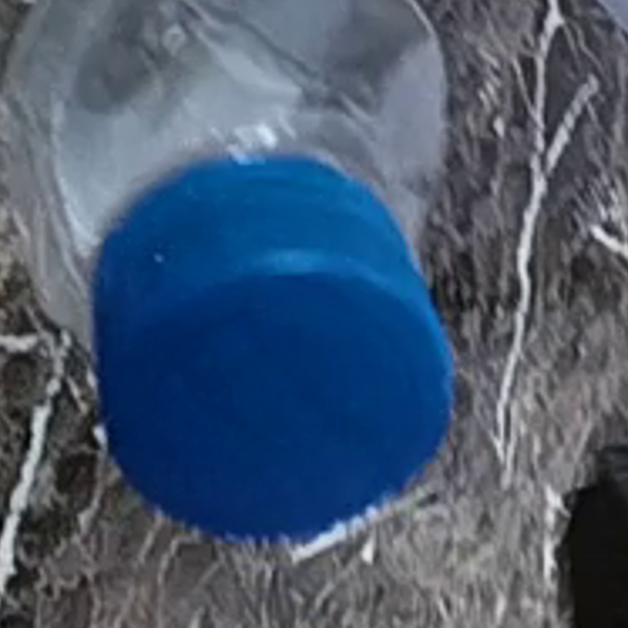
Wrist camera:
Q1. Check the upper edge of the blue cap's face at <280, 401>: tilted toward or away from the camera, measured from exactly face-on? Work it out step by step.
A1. Normal (right, down, forward): x=0.15, y=0.50, z=-0.85
Result: toward

